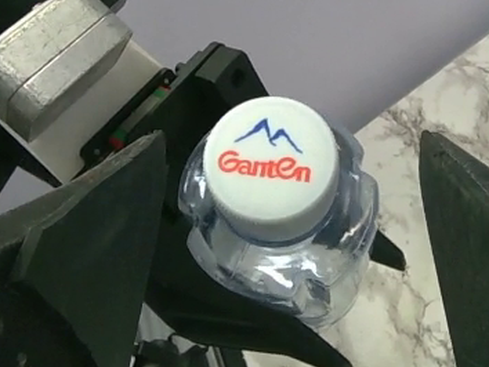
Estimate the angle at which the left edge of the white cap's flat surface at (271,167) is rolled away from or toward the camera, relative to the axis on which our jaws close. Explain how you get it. Normal (right, down, forward): (-0.17, -0.21, -0.96)
Line between the fingertips: (0.99, 0.00, -0.14)
Result: 2 degrees away from the camera
